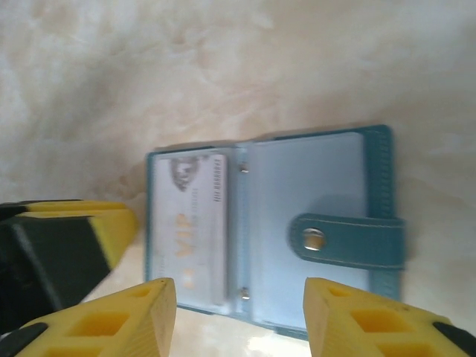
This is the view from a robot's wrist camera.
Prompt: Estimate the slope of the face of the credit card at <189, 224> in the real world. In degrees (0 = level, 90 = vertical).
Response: 2°

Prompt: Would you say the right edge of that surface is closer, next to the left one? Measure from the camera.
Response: Yes

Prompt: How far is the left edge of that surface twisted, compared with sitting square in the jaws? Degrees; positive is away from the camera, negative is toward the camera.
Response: 31

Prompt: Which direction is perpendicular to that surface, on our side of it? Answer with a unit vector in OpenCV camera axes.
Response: [-0.51, -0.06, -0.86]

